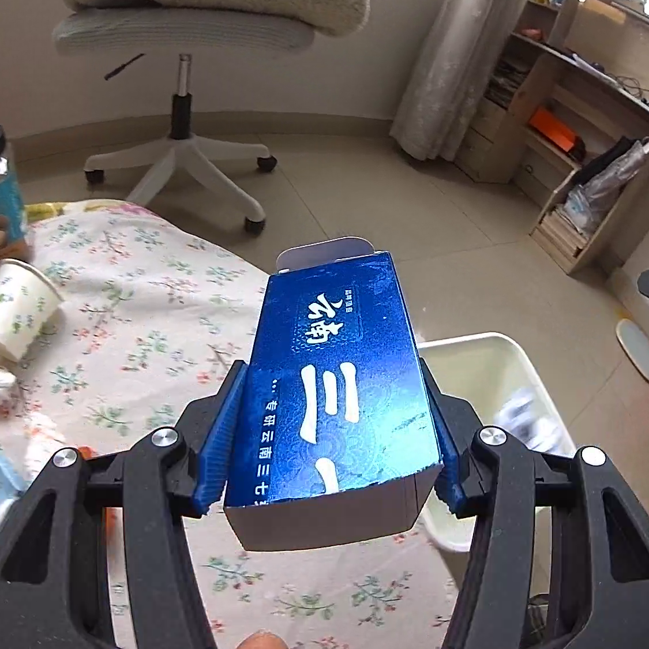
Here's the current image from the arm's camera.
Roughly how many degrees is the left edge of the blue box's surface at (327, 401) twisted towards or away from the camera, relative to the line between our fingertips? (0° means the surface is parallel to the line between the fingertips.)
11 degrees away

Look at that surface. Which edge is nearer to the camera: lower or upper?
Lower

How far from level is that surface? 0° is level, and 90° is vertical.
26 degrees

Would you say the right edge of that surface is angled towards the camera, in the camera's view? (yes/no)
Yes

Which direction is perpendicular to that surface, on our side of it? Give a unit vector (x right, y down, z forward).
[-0.19, -0.73, -0.65]

